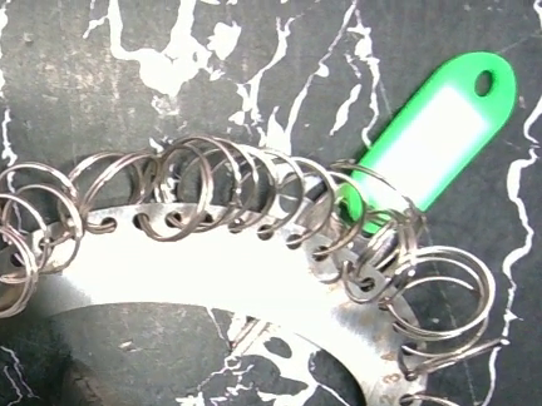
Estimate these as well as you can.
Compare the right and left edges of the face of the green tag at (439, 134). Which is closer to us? The left edge
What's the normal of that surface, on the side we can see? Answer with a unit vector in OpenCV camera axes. [0.46, 0.06, -0.89]
